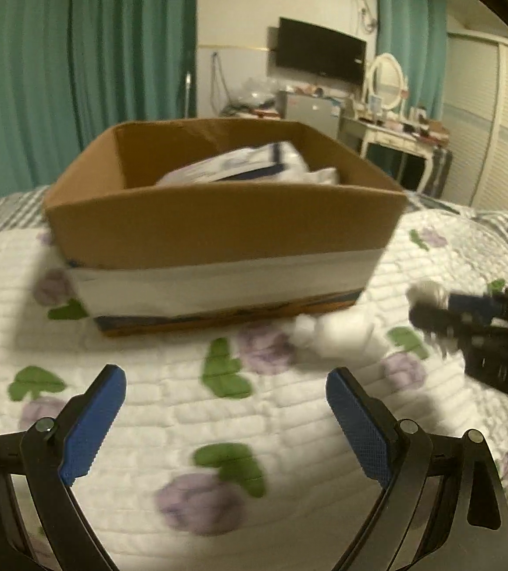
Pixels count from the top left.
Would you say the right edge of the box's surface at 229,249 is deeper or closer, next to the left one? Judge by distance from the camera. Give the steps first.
Normal (right, down, forward): [0.26, 0.69, -0.68]
Result: deeper
